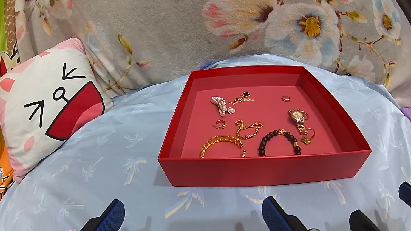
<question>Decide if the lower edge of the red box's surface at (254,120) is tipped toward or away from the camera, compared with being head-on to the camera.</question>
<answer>Toward.</answer>
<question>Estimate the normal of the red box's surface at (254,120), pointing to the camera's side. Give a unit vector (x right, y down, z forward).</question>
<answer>x=-0.16, y=-0.81, z=-0.57</answer>
